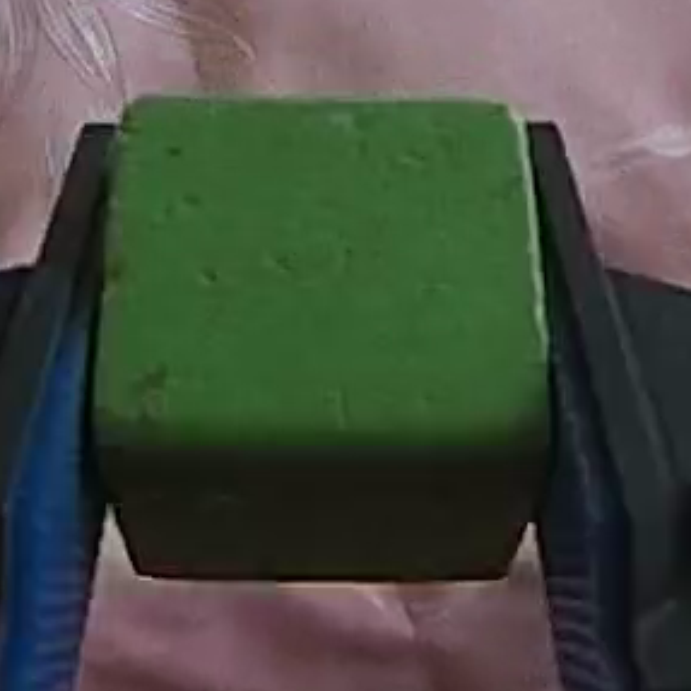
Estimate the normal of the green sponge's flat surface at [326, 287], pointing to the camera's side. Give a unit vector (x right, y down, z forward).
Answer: (-0.01, -0.43, -0.90)
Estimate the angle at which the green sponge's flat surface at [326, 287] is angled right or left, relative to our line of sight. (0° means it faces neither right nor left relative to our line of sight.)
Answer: 2 degrees left.
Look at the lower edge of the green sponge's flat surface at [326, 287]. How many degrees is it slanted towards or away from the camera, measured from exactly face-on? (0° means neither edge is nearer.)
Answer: 28 degrees towards.
